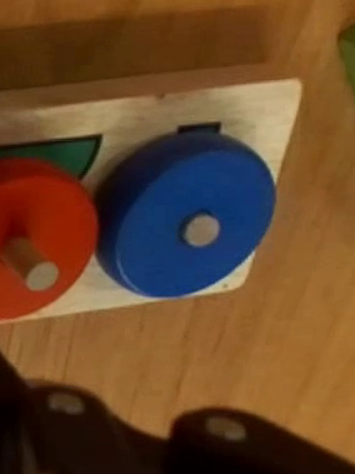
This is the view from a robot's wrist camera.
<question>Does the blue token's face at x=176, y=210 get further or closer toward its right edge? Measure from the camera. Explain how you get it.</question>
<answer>Normal (right, down, forward): x=0.52, y=0.49, z=-0.70
Result: Further.</answer>
